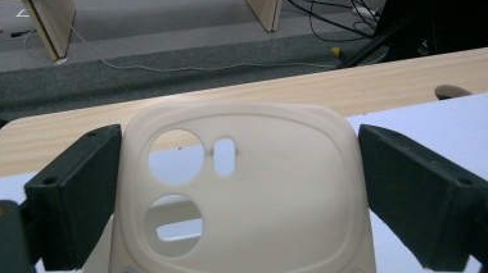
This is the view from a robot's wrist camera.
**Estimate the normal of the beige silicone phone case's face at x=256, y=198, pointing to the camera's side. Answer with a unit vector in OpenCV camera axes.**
[0.10, -0.06, -0.99]

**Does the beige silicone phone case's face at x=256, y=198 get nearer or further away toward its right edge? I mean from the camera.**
further away

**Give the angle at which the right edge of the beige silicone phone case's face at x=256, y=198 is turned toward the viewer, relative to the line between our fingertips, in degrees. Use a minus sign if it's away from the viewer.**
0

